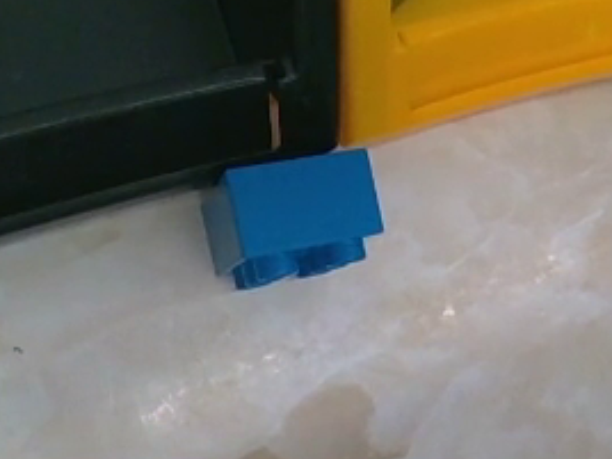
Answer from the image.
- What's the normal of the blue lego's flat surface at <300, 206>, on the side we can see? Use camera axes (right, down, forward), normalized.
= [0.22, -0.13, -0.97]
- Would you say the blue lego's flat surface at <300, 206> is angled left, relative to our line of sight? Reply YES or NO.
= NO
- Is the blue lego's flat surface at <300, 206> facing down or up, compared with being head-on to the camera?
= Up.
